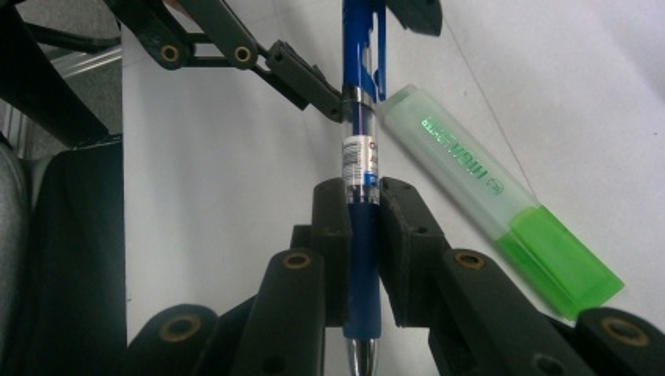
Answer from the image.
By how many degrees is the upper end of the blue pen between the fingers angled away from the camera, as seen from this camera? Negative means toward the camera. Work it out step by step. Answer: Ends: upper (359, 0); lower (364, 375)
Axis, lower to upper (right, down, forward): x=-0.01, y=-1.00, z=0.08
Result: 6
